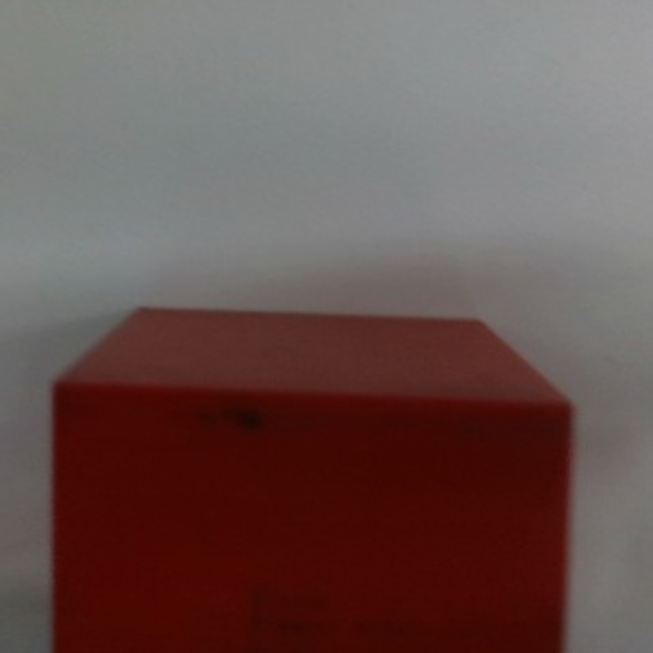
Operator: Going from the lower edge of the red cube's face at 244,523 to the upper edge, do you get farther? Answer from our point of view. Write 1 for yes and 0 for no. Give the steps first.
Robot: Normal (right, down, forward): [0.04, 0.16, -0.99]
Result: 0
